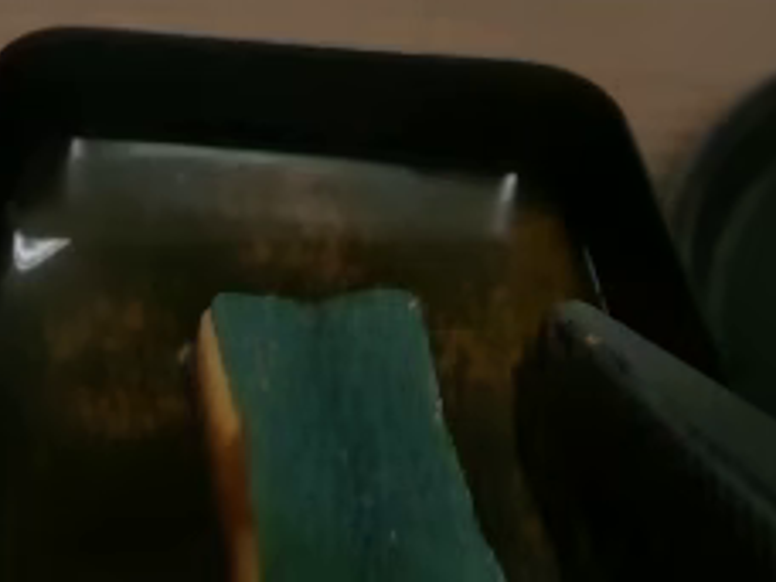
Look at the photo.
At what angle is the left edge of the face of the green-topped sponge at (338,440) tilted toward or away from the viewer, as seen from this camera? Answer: 7 degrees toward the viewer.
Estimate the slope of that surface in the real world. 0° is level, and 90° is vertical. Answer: 3 degrees.
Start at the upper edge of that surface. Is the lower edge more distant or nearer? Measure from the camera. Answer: Nearer.
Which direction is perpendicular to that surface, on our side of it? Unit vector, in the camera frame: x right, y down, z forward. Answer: [0.12, -0.65, -0.75]
